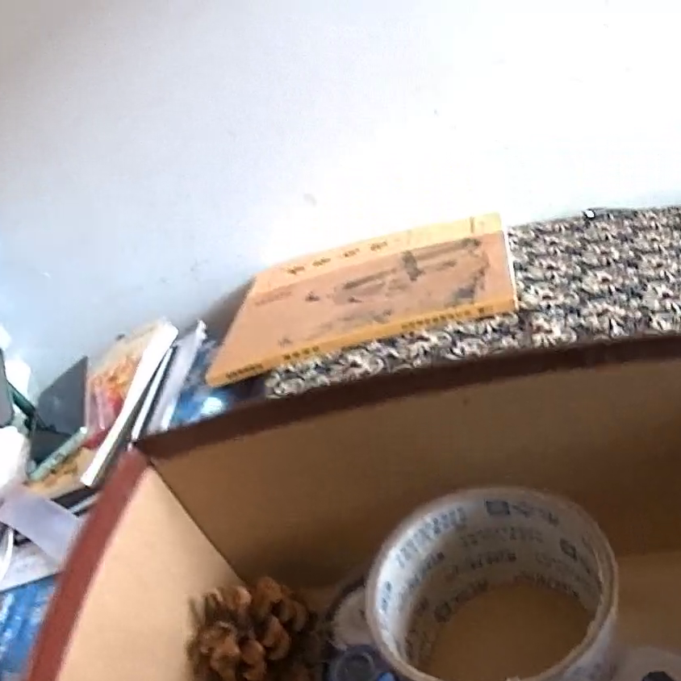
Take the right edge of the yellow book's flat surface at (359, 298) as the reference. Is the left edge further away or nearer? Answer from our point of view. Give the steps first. Normal (right, down, forward): x=-0.36, y=-0.79, z=-0.49
Result: Further away.
